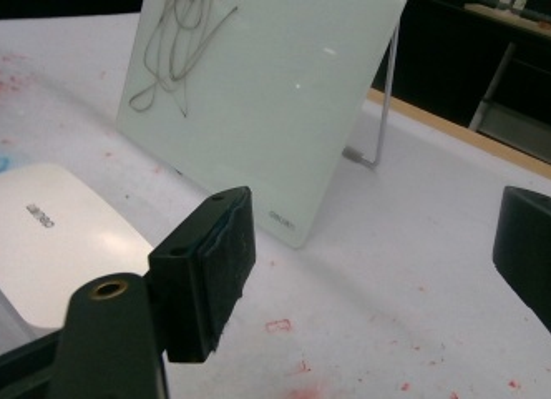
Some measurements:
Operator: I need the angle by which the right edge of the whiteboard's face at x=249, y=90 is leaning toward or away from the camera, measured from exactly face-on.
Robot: 40° toward.
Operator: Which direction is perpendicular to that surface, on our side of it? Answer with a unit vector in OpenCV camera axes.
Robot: (-0.59, 0.10, -0.80)
